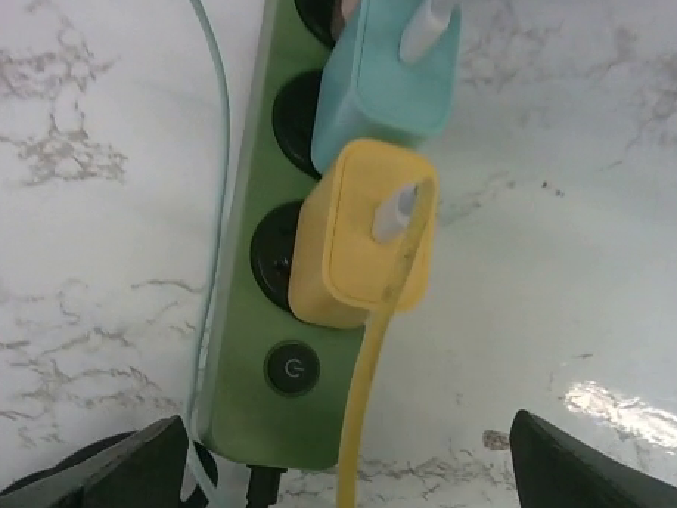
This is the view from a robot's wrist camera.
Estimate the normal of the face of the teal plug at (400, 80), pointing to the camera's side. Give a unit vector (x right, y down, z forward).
[0.19, -0.20, -0.96]

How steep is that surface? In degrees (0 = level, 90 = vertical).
22°

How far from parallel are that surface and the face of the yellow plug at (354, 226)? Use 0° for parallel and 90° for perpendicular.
2°

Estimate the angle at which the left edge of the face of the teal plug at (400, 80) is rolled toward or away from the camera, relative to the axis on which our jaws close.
toward by 13°

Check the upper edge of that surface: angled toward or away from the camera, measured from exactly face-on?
away

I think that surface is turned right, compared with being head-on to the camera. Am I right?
yes

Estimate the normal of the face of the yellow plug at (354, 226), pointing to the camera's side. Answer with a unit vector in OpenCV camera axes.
[0.23, -0.22, -0.95]

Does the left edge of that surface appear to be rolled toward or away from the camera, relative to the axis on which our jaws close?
toward

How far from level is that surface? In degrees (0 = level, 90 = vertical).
24°

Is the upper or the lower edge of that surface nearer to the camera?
lower

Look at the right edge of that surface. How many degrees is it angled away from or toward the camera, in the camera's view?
away by 15°

